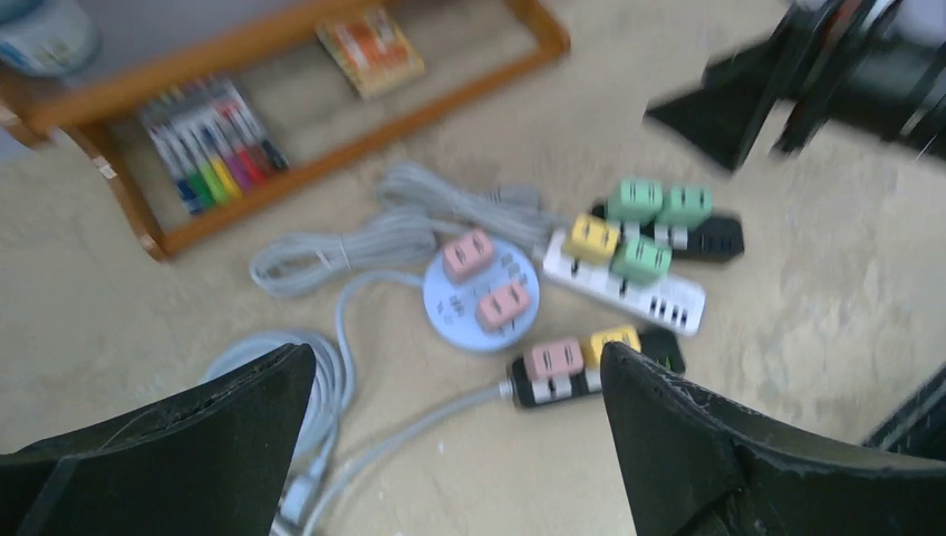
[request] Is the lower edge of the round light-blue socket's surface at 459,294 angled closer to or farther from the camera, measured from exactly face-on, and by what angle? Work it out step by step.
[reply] Normal (right, down, forward): (0.08, -0.33, -0.94)
Result: Closer to the camera by 16°.
